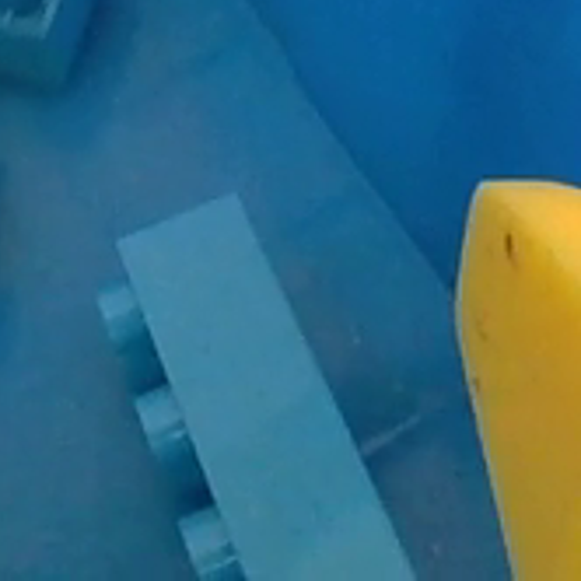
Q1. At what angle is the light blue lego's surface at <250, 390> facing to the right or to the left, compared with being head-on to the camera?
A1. To the left by 4°.

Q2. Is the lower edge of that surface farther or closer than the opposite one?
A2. Closer.

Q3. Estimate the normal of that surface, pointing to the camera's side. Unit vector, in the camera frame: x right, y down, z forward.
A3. x=-0.05, y=-0.35, z=-0.93

